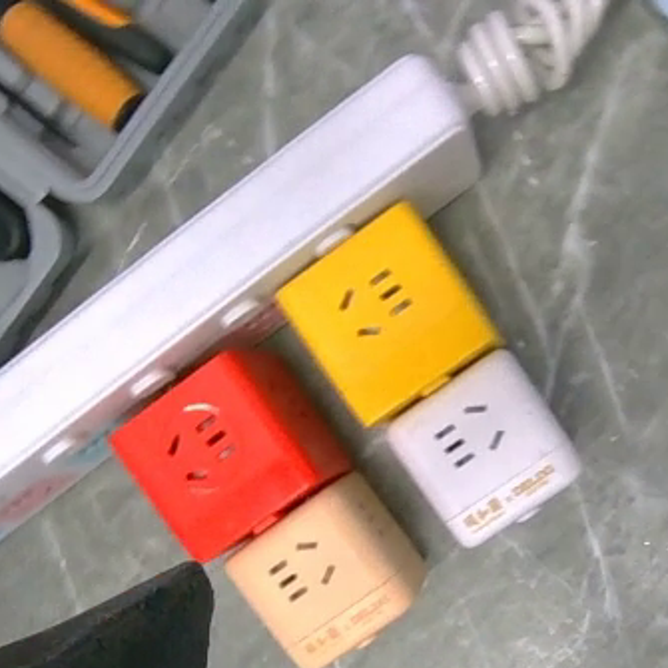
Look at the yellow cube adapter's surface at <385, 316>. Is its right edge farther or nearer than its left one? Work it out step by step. Normal (right, down, forward): x=-0.24, y=-0.05, z=-0.97
Result: Nearer.
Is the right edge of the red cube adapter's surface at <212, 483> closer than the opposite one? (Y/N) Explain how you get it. Normal (right, down, forward): x=-0.23, y=-0.04, z=-0.97
Result: Y
